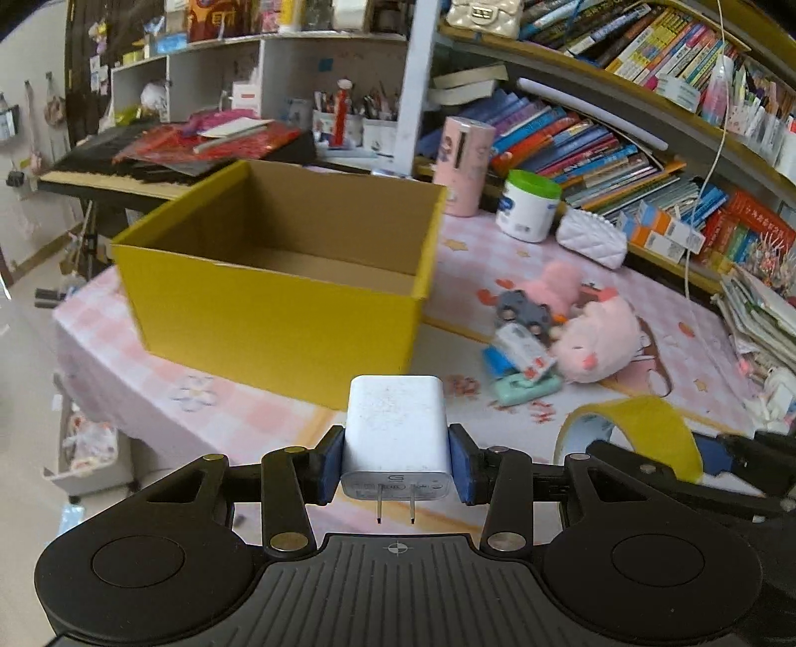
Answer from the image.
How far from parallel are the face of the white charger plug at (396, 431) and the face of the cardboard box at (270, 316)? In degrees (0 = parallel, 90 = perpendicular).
89°

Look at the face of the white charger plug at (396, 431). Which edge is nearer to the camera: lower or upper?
Lower

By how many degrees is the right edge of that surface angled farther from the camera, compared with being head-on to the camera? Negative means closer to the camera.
-3

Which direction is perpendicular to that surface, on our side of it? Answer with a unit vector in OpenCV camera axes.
(-0.03, -0.76, -0.65)

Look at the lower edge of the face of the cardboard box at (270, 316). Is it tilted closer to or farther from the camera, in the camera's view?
Farther

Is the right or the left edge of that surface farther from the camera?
Left

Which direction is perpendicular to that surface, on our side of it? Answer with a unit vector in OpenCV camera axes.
(-0.17, 0.63, -0.76)

